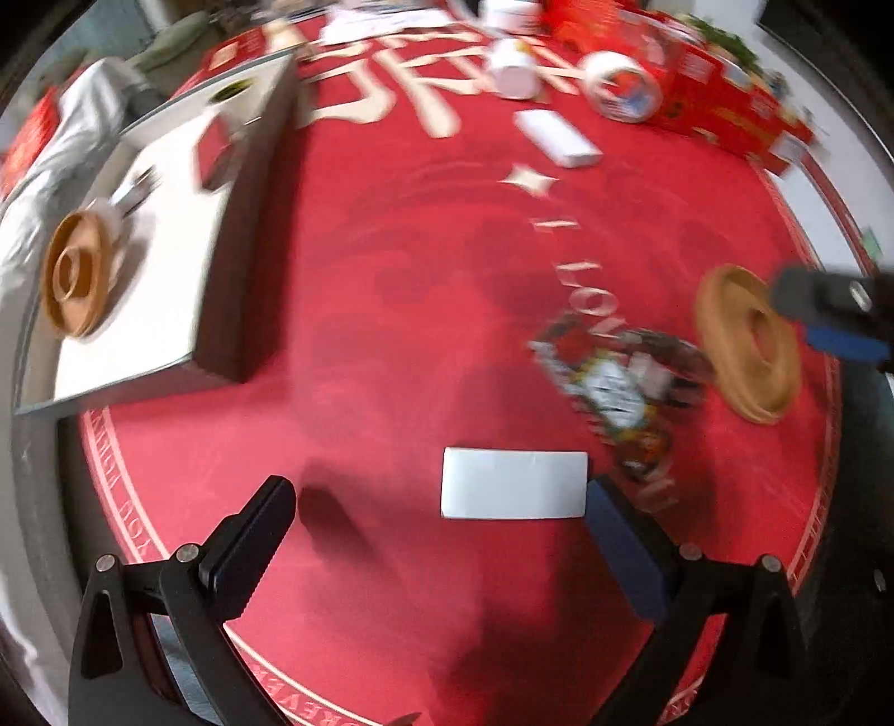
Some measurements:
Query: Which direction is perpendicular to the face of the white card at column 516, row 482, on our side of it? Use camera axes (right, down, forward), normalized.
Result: x=0.01, y=-0.31, z=-0.95
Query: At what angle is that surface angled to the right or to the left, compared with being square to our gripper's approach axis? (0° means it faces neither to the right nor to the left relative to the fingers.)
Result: left by 2 deg
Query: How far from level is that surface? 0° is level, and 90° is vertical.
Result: 0 deg
